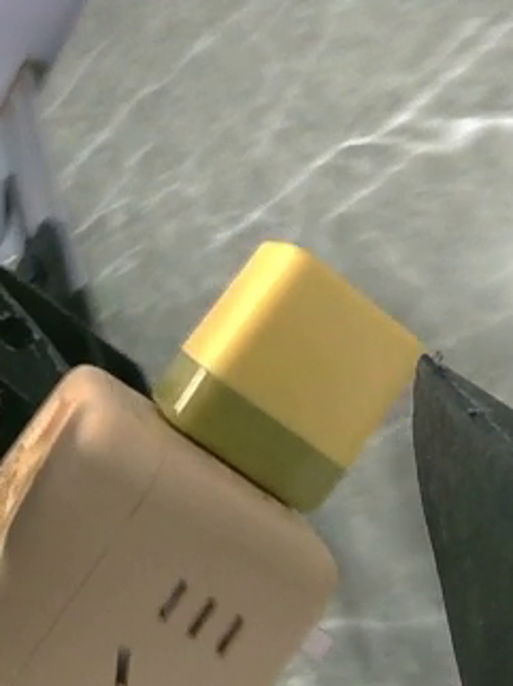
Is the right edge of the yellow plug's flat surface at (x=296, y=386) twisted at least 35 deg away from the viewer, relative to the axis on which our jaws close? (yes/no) no
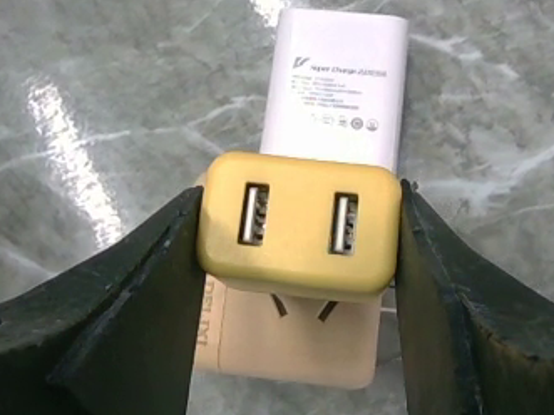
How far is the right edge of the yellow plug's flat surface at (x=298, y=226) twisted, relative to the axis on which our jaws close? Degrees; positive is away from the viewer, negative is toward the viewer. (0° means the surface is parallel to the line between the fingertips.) -1
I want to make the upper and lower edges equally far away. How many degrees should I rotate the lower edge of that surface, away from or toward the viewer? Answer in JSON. {"turn": "away", "degrees": 9}
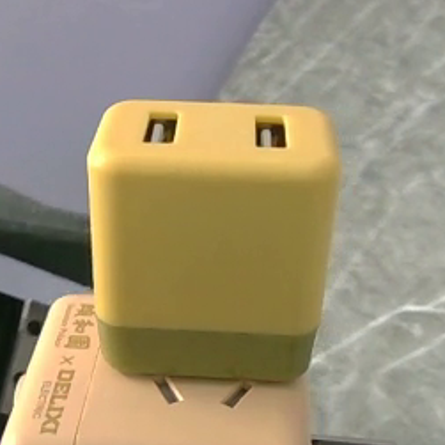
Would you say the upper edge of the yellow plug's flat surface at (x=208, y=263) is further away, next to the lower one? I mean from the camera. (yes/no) no
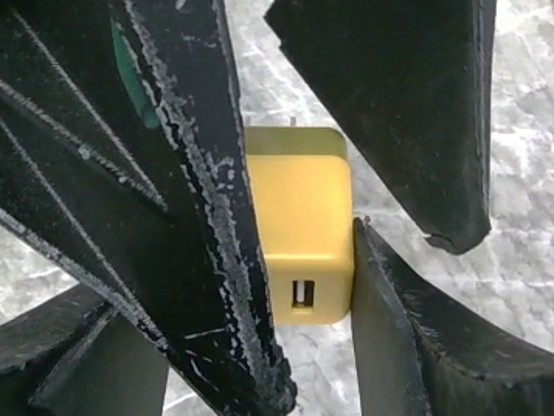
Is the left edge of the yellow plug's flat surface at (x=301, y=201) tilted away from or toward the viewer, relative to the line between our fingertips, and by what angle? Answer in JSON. {"direction": "toward", "degrees": 3}
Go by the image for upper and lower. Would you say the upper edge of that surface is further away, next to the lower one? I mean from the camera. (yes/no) yes
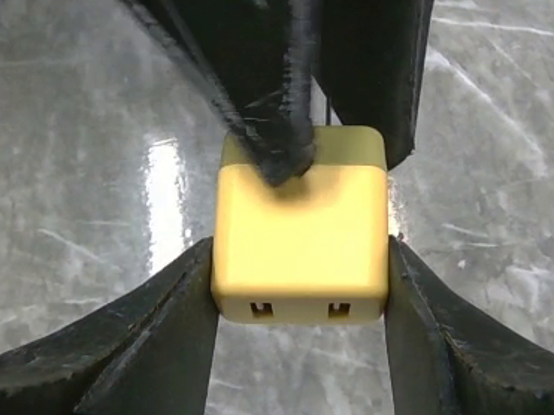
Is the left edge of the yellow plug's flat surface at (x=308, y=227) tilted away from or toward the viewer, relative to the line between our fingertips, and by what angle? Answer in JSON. {"direction": "none", "degrees": 0}
